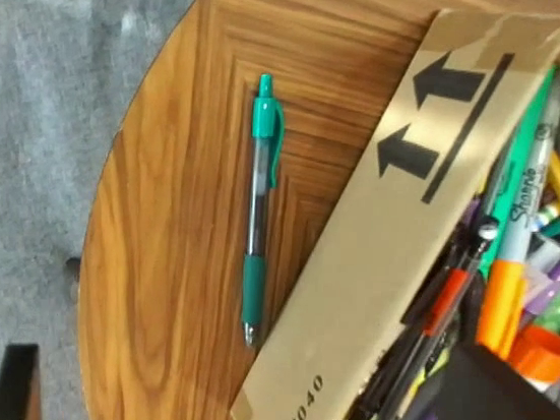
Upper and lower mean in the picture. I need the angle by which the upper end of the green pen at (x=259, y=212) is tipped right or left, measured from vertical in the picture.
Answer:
Right by 5 deg.
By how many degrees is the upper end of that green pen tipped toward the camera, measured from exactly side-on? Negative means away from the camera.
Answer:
14
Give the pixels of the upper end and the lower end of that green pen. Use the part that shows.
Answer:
(x=271, y=73) and (x=247, y=346)
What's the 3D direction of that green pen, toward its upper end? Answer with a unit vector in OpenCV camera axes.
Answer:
(0.08, -0.97, -0.24)
